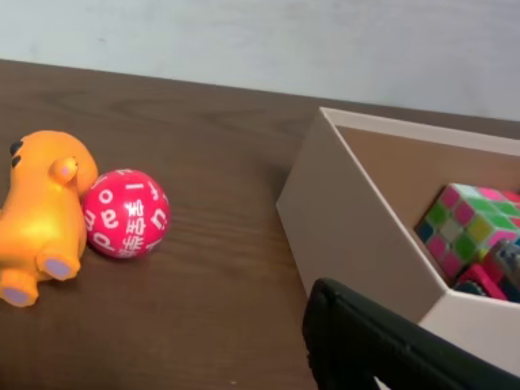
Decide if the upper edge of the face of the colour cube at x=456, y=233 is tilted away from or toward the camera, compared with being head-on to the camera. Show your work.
Normal (right, down, forward): [-0.93, -0.16, -0.33]
Result: Away.

